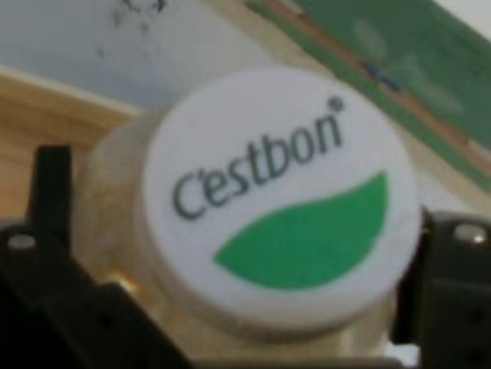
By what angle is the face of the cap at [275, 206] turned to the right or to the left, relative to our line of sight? 13 degrees right
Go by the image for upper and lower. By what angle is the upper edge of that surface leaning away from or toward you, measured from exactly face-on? 24 degrees away
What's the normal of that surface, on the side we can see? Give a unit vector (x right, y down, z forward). x=0.19, y=-0.41, z=-0.89
